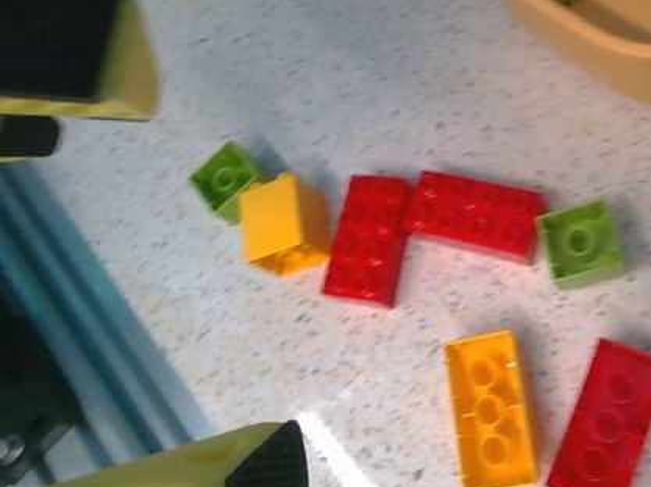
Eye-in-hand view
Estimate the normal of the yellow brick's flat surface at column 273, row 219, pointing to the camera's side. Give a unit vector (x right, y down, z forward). [-0.48, -0.29, -0.83]
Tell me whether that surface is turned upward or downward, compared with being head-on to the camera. up
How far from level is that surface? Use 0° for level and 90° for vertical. 1 degree
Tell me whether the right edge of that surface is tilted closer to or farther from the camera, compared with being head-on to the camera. closer
